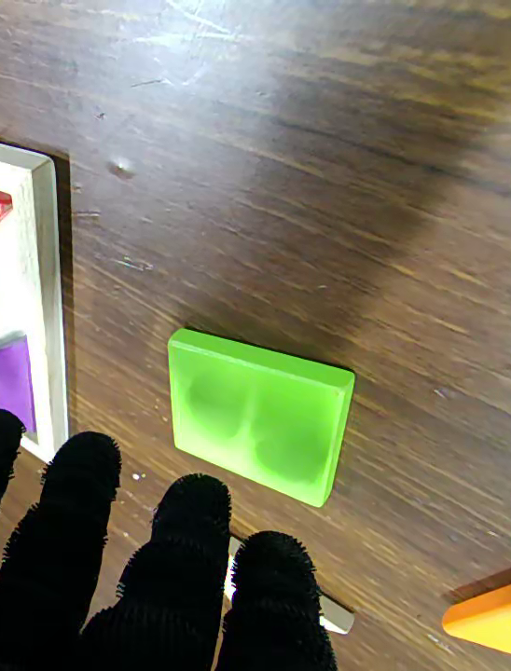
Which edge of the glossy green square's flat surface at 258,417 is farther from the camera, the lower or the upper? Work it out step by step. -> Normal (right, down, forward): [-0.40, 0.54, -0.74]
Result: the lower edge
